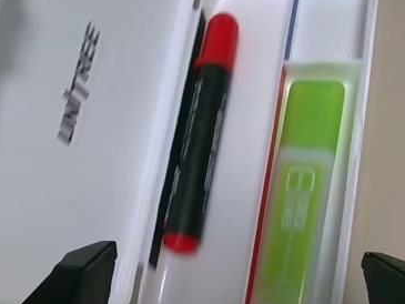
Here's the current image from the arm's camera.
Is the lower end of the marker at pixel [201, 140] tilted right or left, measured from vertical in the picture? left
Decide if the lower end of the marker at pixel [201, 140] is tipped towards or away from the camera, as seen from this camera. towards the camera
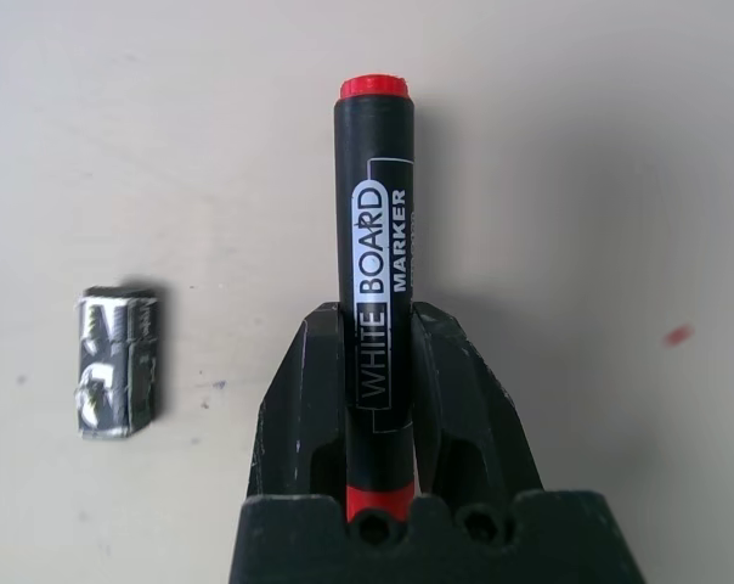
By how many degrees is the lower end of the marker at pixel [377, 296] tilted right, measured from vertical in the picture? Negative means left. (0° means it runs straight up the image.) 1
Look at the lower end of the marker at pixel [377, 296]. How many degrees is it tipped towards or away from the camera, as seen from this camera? 7° away from the camera
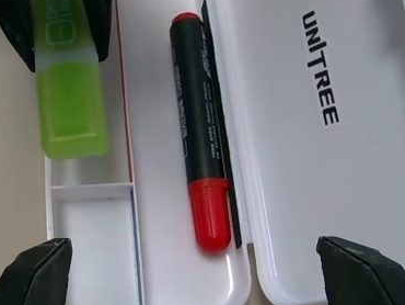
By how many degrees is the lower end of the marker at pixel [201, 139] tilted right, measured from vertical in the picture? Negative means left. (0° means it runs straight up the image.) 8
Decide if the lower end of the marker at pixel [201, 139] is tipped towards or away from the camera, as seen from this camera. towards the camera
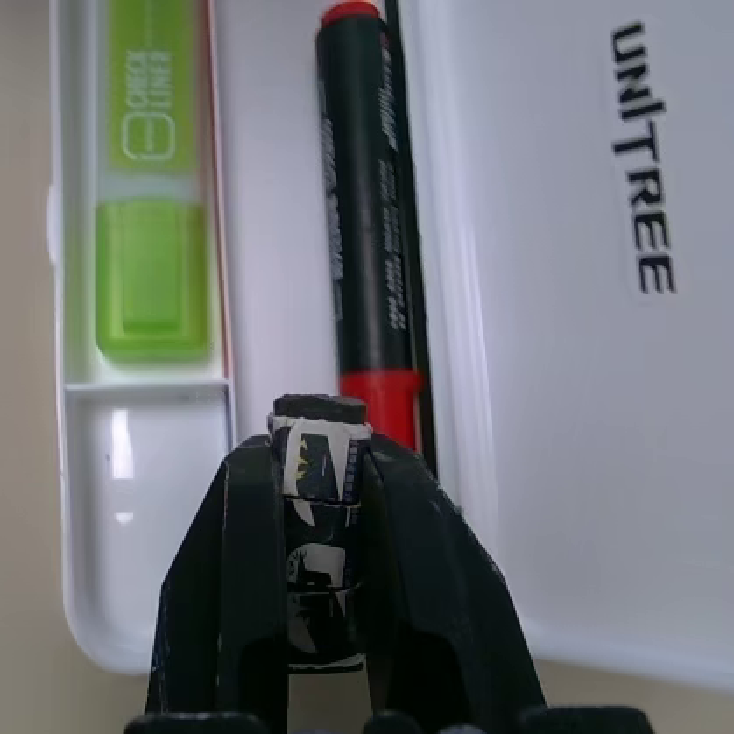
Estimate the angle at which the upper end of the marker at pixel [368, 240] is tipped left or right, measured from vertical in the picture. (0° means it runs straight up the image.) 4° left
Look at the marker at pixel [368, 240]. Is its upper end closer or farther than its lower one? farther
